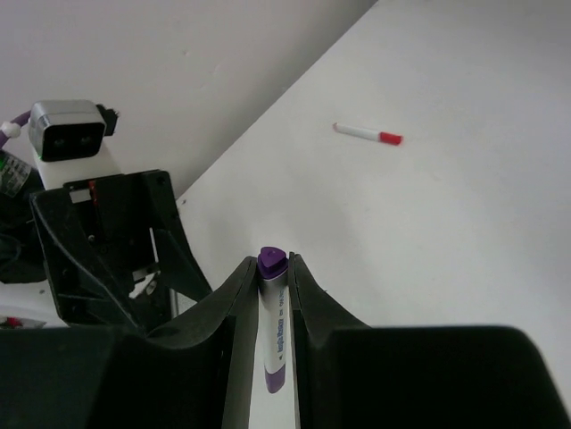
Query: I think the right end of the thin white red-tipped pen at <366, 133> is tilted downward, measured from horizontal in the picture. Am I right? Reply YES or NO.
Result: YES
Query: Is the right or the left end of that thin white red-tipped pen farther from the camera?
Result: left
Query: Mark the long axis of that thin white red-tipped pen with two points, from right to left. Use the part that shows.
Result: <401, 141> and <332, 126>
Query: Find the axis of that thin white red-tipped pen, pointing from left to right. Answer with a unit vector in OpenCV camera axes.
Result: x=0.52, y=0.32, z=-0.79
